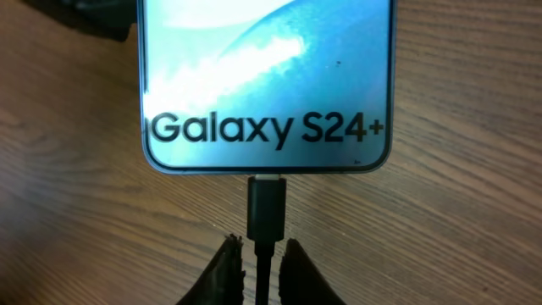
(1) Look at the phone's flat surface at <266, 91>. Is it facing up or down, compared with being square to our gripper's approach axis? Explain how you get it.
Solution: Normal (right, down, forward): (-0.01, 0.08, -1.00)
Fingers: (0.00, -0.42, 0.91)
Result: up
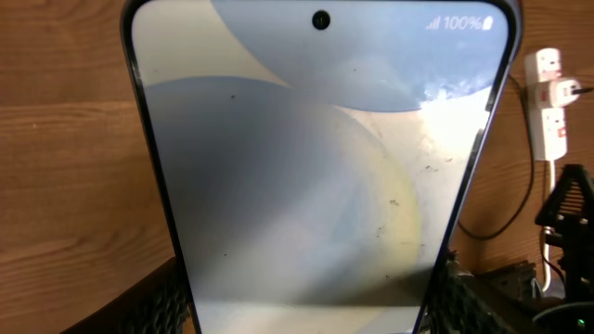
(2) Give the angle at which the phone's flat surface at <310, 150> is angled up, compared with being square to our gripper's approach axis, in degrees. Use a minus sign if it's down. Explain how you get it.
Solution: Normal (right, down, forward): (-0.03, 0.44, -0.90)
Fingers: (0.01, -0.44, 0.90)
Result: 0
